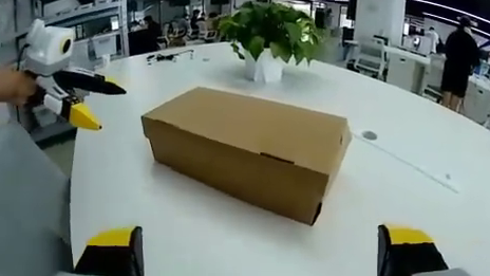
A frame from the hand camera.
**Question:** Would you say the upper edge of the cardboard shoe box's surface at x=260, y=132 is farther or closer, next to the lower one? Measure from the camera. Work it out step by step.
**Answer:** Normal (right, down, forward): (-0.01, -0.85, -0.52)
Result: Farther.

